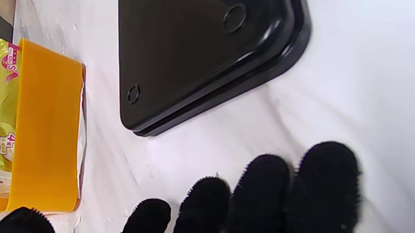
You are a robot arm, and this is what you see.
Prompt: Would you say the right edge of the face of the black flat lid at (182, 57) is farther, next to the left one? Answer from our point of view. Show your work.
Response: Normal (right, down, forward): (-0.65, -0.22, -0.73)
Result: No

